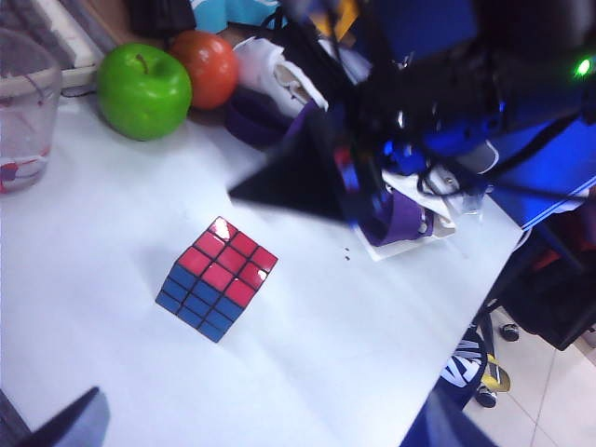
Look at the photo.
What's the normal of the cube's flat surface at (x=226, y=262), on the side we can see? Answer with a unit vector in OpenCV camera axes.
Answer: x=0.44, y=-0.49, z=-0.75
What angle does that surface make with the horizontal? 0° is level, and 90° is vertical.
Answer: 6 deg
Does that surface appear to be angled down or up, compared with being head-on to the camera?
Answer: Up
